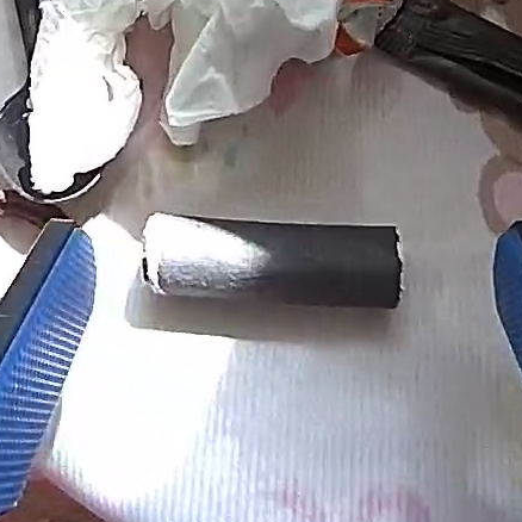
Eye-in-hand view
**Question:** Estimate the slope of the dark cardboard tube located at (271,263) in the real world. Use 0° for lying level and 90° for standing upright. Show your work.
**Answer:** Ends: right (402,269); left (140,252)
Axis, left to right (right, down, forward): x=0.99, y=0.06, z=-0.09
Up: x=-0.13, y=-0.33, z=-0.94
Result: 4°

